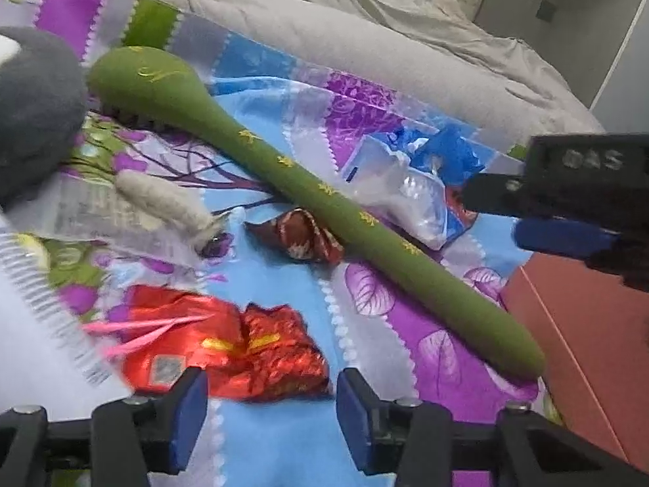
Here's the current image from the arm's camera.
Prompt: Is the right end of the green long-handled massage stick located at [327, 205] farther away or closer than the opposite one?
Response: Closer

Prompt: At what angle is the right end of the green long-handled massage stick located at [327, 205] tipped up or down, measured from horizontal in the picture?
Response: Down by 36 deg

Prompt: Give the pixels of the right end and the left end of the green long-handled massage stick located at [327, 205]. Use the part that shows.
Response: [541, 373] and [102, 51]

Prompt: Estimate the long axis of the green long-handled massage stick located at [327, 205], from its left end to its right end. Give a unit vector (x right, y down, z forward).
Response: x=0.77, y=0.59, z=-0.25

